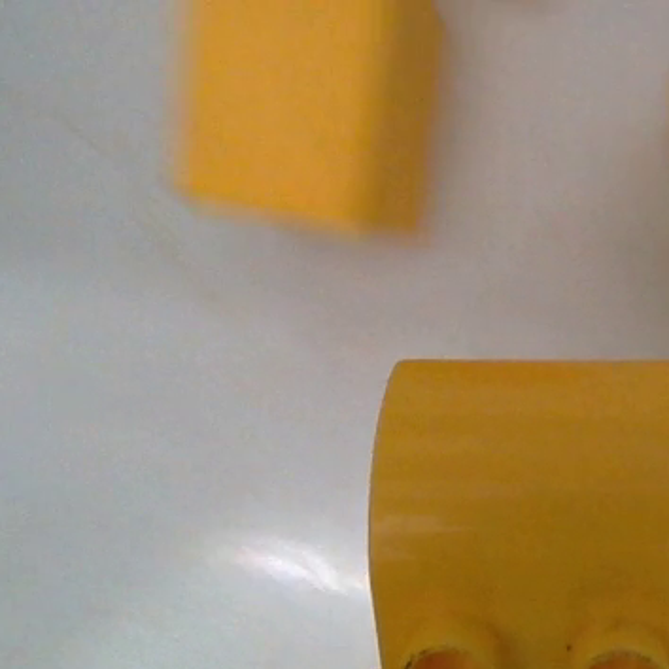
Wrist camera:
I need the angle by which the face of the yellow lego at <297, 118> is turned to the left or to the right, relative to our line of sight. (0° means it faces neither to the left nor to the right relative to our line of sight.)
To the left by 25°

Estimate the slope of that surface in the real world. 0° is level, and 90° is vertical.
1°

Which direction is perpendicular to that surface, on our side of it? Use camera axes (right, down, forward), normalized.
(-0.39, 0.09, -0.92)

